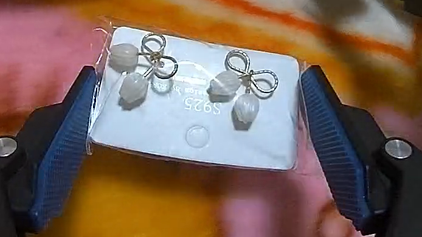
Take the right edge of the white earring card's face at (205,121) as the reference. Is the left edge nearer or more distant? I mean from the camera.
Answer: Nearer.
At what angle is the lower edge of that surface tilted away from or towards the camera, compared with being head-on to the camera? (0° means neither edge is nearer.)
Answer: 11 degrees towards.
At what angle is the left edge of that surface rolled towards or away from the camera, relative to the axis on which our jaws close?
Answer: 7 degrees towards.
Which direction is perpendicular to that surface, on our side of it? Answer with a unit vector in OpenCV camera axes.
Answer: x=0.17, y=-0.19, z=-0.97
